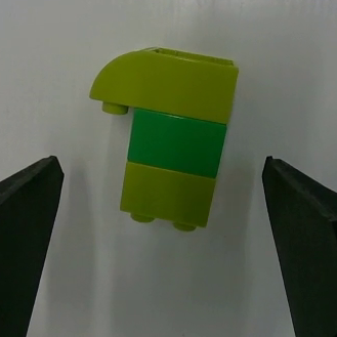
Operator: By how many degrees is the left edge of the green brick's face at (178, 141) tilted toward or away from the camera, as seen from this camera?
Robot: 5° away
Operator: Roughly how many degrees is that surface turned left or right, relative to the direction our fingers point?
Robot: 7° left
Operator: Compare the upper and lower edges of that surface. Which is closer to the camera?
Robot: upper
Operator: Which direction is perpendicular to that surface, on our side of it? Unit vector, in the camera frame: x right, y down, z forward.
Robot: x=-0.11, y=0.34, z=-0.93
